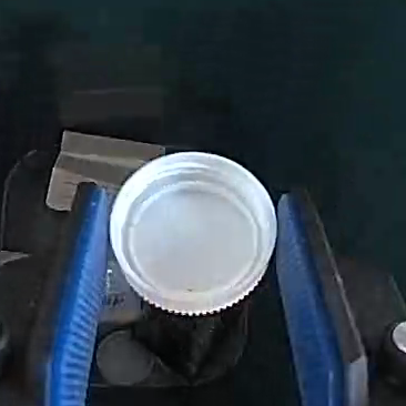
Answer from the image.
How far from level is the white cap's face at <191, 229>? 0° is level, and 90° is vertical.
12°
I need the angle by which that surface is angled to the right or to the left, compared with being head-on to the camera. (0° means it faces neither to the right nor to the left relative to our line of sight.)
3° to the left
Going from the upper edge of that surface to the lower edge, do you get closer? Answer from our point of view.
yes
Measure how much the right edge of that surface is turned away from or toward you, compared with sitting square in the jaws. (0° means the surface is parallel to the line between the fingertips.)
3° toward me
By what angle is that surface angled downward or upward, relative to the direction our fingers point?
40° upward
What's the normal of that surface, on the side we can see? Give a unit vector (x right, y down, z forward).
x=-0.03, y=-0.19, z=-0.98
